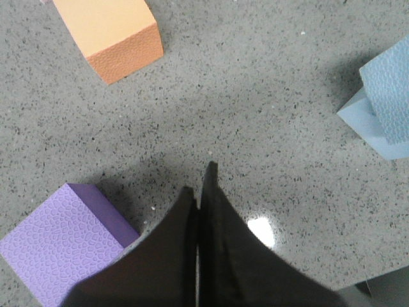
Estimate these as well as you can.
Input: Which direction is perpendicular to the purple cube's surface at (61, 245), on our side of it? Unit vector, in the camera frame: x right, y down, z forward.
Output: (0.01, -0.11, -0.99)
